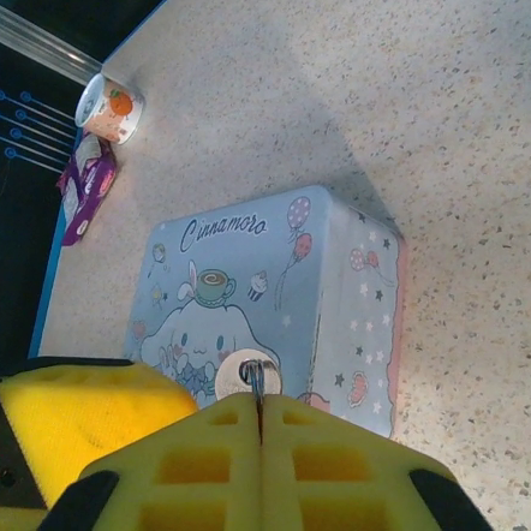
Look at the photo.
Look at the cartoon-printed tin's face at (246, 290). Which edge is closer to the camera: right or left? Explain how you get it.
Normal (right, down, forward): [-0.71, -0.26, -0.66]
Result: The right edge.

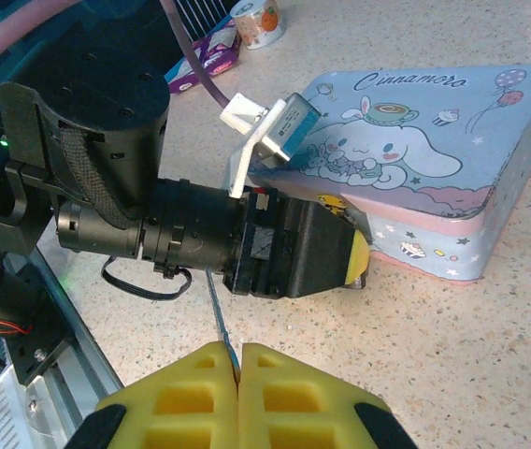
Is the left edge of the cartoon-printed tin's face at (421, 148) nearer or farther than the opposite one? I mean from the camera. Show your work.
Normal (right, down, forward): [-0.40, -0.59, -0.70]
Result: Farther.

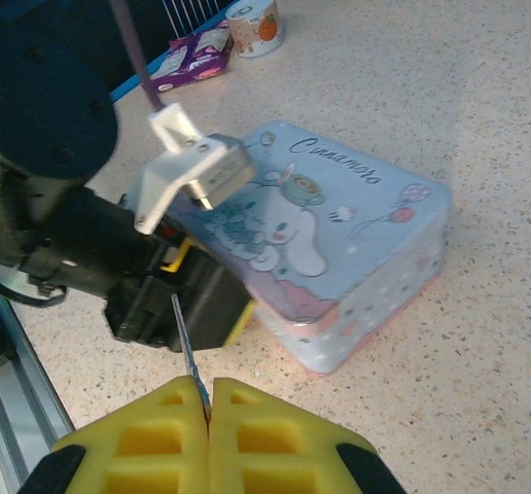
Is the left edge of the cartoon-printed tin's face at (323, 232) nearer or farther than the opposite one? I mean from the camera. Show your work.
Normal (right, down, forward): [-0.24, -0.62, -0.75]
Result: Farther.

